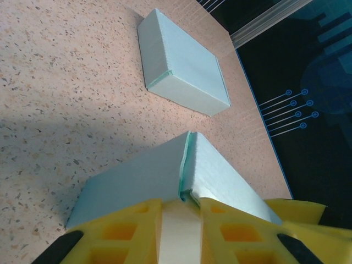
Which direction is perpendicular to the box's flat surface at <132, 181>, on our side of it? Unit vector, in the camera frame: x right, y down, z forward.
[-0.64, -0.61, -0.46]
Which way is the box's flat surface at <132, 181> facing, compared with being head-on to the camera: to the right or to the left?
left
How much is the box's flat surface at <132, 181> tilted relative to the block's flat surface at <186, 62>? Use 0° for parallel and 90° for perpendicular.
90°
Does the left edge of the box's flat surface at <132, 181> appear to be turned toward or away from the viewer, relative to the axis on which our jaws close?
away
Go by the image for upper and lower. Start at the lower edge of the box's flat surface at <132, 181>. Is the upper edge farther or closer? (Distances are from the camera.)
farther
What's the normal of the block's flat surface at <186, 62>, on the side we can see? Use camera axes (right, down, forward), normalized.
[0.74, -0.35, -0.58]
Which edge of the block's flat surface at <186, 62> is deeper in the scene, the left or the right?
right
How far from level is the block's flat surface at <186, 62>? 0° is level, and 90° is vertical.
1°
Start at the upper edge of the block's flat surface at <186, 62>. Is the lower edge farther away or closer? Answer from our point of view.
closer
